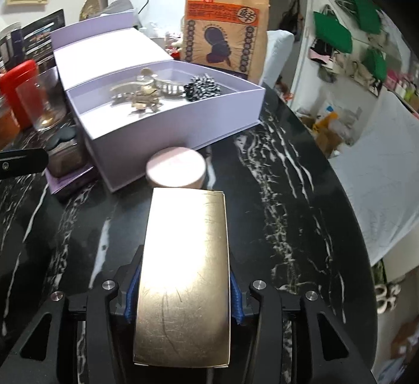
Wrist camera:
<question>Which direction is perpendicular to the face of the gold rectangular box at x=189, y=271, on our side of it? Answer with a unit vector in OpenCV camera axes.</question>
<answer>[0.11, -0.60, -0.80]</answer>
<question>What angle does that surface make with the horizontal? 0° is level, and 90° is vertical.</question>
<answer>2°</answer>
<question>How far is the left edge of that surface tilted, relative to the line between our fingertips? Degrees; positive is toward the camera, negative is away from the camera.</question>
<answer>0</answer>
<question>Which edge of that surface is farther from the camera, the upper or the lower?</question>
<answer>Upper</answer>
